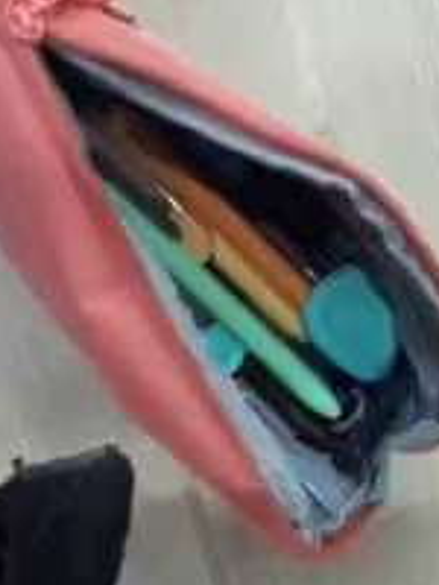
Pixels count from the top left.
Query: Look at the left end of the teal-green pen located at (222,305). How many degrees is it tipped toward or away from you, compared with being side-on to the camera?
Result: 1° toward.
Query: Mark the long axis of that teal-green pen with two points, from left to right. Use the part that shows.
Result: (100,189) and (339,415)
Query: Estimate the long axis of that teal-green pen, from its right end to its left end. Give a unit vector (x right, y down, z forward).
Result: x=-0.72, y=-0.69, z=-0.01
